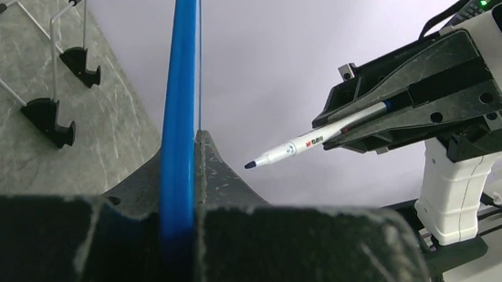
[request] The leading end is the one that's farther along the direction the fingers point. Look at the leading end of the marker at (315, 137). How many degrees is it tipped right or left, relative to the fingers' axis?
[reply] right by 61 degrees
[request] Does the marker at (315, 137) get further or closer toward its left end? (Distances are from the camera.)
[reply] closer
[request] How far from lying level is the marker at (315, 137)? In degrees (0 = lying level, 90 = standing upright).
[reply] 53 degrees
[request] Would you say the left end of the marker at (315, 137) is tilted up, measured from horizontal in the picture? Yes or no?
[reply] no
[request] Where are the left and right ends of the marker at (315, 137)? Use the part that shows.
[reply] (245, 168) and (390, 103)
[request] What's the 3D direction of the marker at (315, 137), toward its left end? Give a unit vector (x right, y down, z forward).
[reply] x=-0.82, y=0.34, z=-0.45
